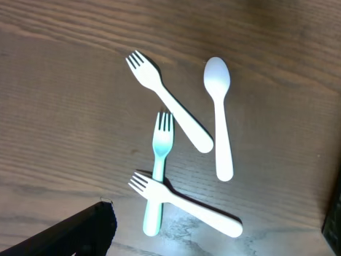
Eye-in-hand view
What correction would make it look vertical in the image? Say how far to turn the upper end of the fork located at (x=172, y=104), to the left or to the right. Turn it 40° to the right.
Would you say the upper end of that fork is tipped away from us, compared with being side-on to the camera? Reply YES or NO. YES
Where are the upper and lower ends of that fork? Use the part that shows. (x=130, y=53) and (x=210, y=150)
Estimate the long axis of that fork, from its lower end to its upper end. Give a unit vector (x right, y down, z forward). (-0.63, -0.77, 0.09)
